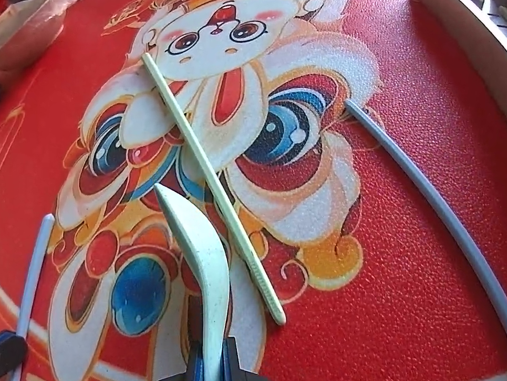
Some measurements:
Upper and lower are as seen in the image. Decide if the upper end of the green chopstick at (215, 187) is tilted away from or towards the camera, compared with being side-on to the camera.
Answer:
away
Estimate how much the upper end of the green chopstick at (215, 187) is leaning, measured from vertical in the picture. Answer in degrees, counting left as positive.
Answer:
27
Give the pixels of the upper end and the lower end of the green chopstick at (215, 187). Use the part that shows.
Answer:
(144, 53) and (281, 325)
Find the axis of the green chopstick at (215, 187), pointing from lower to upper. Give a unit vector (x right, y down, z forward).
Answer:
(-0.41, -0.72, 0.57)
